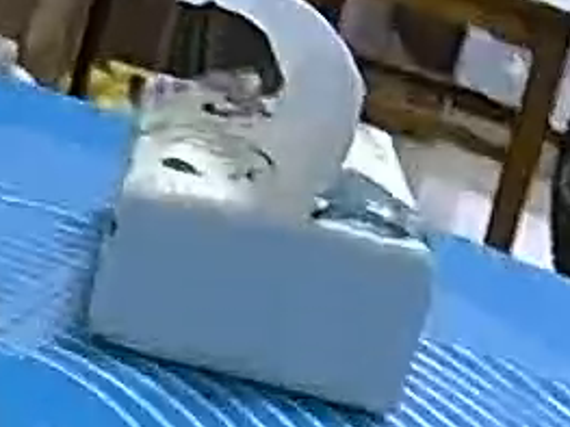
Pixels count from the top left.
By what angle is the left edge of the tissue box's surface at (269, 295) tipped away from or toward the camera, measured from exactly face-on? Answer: toward the camera by 1 deg
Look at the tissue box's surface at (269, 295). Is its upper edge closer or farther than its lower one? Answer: closer
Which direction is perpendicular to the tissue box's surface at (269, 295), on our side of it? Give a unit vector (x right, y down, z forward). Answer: x=0.03, y=0.26, z=-0.96
